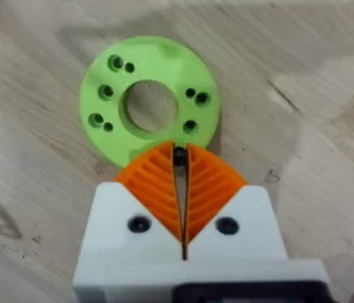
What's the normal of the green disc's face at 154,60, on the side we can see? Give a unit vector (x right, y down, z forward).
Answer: (-0.03, 0.30, -0.95)
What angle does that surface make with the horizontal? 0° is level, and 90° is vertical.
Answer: 1°
